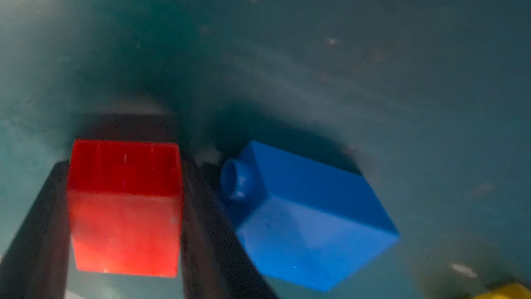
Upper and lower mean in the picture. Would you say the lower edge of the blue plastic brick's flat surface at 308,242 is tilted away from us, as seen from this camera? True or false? True
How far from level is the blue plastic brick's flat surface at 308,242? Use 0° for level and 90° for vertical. 3 degrees
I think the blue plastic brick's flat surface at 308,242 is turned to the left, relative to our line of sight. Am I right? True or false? False
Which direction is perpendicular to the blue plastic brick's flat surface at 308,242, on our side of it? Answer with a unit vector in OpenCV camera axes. (0.27, 0.72, -0.64)
